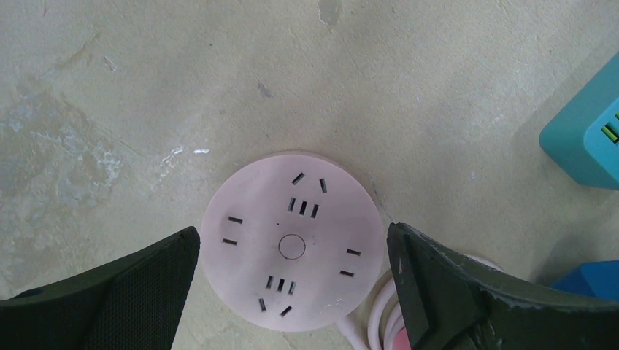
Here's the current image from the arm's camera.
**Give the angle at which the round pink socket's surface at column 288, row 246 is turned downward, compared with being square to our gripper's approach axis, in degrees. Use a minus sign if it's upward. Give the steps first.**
Normal (right, down, forward): x=-0.01, y=0.13, z=-0.99
Fingers: x=0.01, y=-0.74, z=0.67
Result: -40

